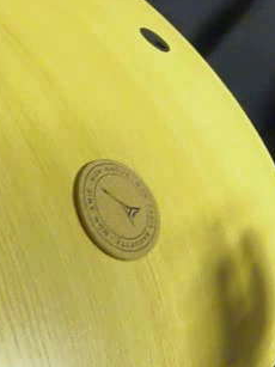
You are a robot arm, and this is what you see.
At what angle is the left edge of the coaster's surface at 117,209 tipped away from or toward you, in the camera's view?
47 degrees toward

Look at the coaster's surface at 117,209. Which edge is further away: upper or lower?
upper

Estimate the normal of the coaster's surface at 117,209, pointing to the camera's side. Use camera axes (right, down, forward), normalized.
(0.70, -0.40, -0.59)

